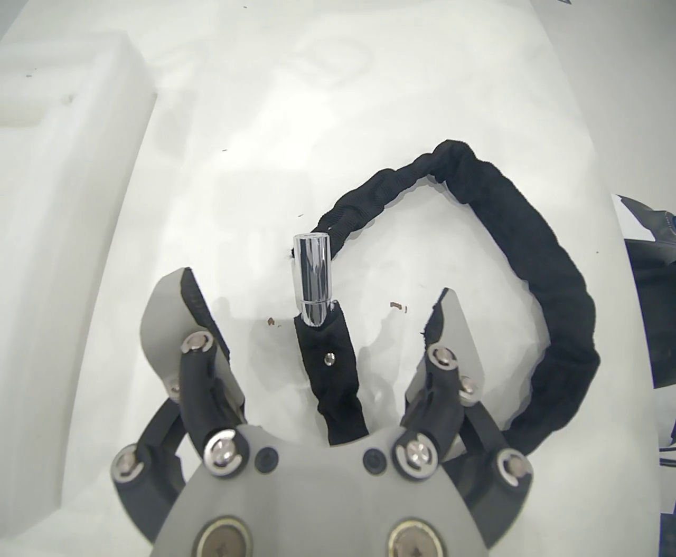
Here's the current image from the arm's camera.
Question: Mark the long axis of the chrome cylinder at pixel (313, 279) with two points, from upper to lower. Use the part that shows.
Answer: (309, 232) and (318, 326)

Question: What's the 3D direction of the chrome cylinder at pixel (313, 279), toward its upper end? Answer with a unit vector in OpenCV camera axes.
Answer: (-0.06, -0.95, -0.29)

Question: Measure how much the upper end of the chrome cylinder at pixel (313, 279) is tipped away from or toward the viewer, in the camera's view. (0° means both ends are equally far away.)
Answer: toward the viewer by 17 degrees

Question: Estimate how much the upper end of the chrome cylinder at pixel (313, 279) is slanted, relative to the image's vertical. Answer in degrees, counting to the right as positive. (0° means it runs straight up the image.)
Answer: -6

